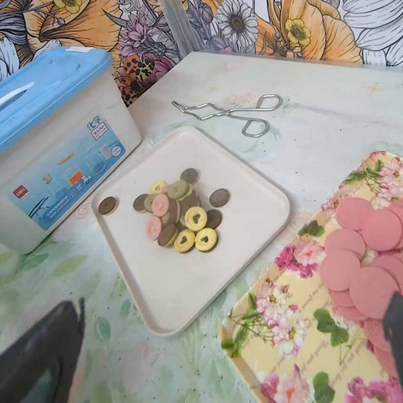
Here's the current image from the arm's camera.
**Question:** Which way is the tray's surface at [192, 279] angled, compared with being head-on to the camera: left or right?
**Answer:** Left.

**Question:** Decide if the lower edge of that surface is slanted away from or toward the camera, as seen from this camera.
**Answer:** Toward.

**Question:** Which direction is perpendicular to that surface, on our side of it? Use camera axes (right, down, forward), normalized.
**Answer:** x=-0.37, y=-0.60, z=-0.71

